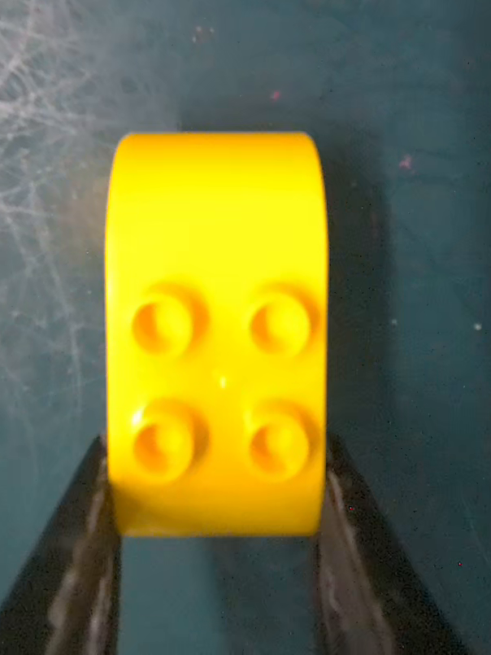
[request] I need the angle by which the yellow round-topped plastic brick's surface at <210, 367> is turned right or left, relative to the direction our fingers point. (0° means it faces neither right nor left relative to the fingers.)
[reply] right by 1°
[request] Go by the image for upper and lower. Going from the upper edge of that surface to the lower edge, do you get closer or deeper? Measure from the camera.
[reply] deeper
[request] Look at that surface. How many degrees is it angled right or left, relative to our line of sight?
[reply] right by 2°
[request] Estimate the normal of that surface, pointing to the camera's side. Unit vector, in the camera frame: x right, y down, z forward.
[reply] x=0.09, y=0.22, z=-0.97
